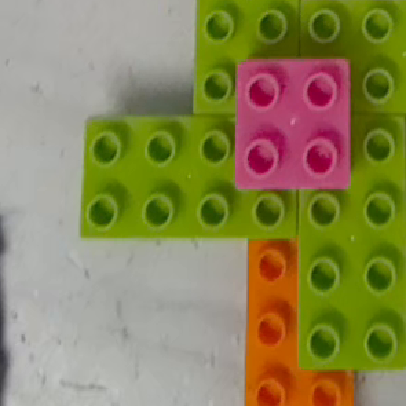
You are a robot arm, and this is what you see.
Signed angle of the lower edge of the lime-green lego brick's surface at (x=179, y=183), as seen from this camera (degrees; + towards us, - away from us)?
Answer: -7
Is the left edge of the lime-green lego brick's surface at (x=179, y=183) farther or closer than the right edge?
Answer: farther
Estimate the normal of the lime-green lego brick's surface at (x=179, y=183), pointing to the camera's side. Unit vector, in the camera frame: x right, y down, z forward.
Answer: x=-0.17, y=0.14, z=-0.97
